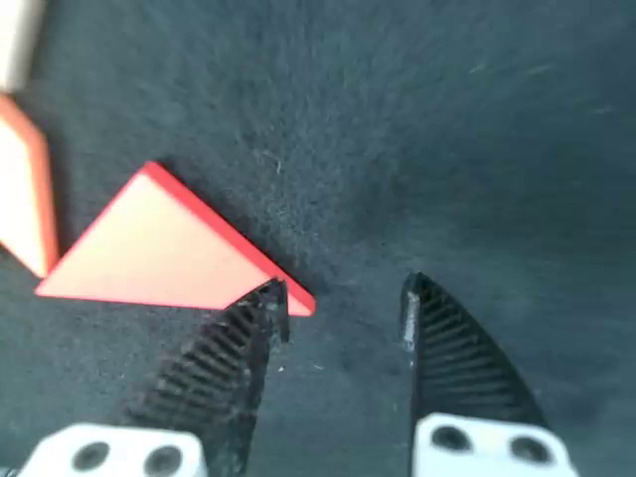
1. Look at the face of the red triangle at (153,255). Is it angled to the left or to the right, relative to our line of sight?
left
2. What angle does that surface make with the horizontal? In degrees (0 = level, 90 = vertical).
2°
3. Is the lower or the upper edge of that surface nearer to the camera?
upper
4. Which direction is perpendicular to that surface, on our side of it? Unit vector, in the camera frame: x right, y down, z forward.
(-0.07, 0.54, -0.84)
